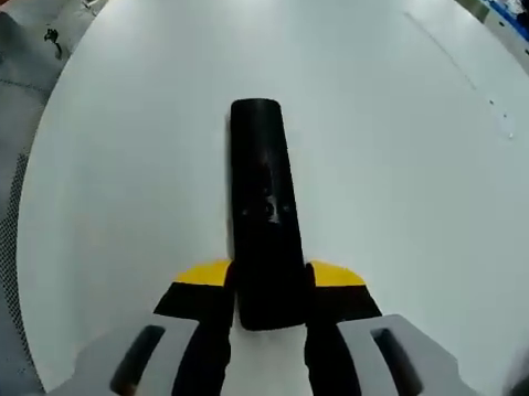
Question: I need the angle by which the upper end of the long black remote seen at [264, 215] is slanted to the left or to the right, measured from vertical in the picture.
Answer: Left by 4 degrees

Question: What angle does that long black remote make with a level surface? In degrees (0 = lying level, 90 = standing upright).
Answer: 1 degree

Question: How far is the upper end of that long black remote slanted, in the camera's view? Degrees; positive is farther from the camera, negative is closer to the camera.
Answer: 20

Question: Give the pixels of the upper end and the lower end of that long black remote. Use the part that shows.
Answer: [257, 98] and [274, 329]

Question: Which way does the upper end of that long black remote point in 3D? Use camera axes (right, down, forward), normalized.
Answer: [-0.07, -0.94, 0.33]

